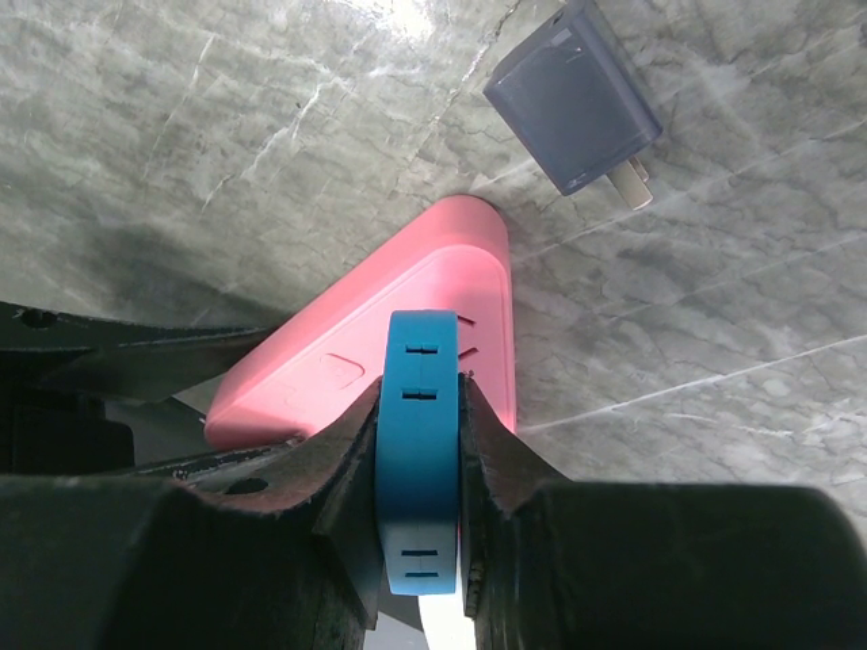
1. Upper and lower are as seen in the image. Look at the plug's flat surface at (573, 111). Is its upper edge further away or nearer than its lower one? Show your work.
Normal (right, down, forward): x=-0.23, y=0.62, z=-0.75
Result: Nearer.
